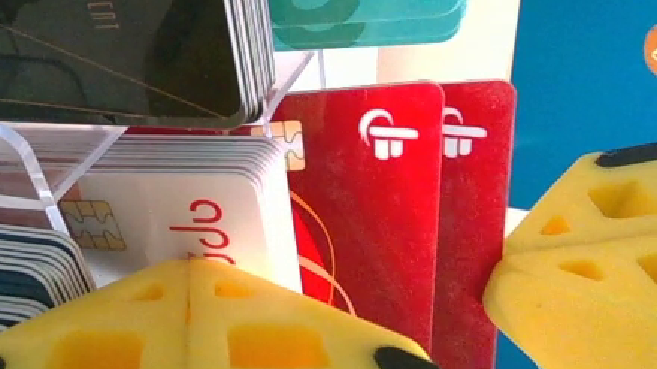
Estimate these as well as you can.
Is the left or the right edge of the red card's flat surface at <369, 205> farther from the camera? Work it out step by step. Normal (right, down, forward): [0.09, 0.57, -0.81]
Result: Right.
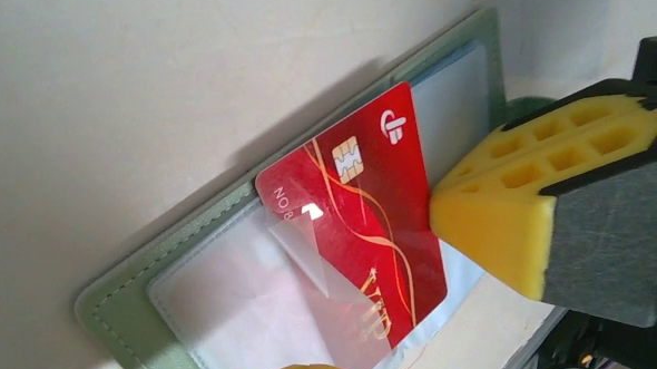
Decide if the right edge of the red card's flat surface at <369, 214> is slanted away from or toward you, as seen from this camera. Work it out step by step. Normal (right, down, forward): [0.64, 0.21, -0.74]
Result: Away.
